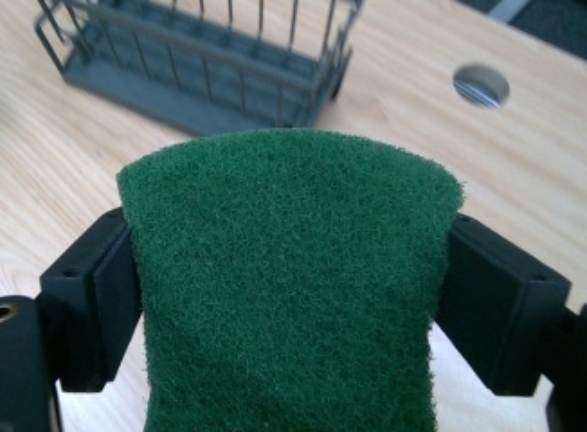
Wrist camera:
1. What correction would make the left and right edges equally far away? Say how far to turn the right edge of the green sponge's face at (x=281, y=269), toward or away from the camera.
Turn it 4° toward the camera.
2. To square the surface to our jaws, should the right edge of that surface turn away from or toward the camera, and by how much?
0°.
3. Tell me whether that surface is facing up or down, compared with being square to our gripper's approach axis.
Up.
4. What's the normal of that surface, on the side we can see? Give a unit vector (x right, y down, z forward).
(0.11, -0.08, -0.99)
